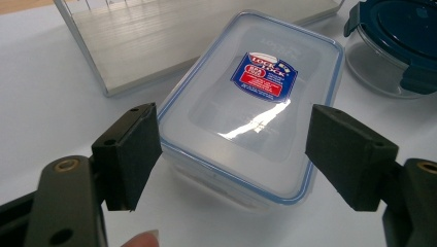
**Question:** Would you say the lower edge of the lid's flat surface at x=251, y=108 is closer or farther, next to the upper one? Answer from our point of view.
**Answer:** closer

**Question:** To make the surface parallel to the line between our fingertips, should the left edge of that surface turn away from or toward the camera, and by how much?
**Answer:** turn it away from the camera by 5 degrees

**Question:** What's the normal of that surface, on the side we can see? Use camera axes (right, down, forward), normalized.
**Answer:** (0.09, -0.50, -0.86)

